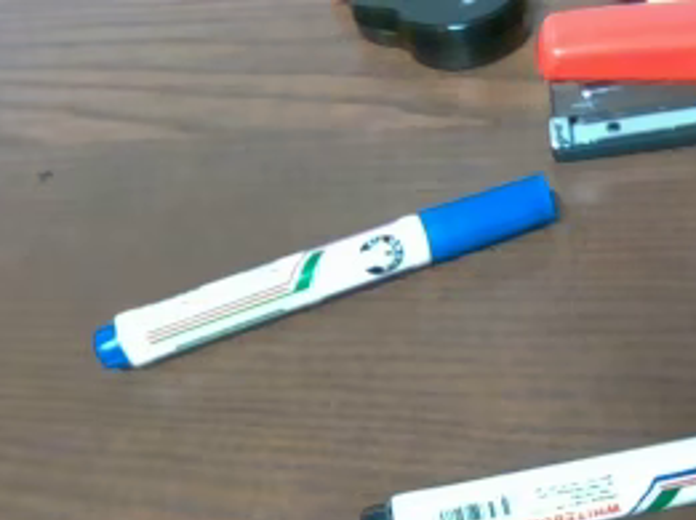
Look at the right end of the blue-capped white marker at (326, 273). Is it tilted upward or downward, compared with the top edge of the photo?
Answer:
Up
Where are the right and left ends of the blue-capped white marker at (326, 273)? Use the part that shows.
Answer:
(554, 194) and (96, 354)
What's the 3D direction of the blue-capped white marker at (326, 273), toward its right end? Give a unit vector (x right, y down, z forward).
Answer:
x=0.94, y=-0.33, z=0.01
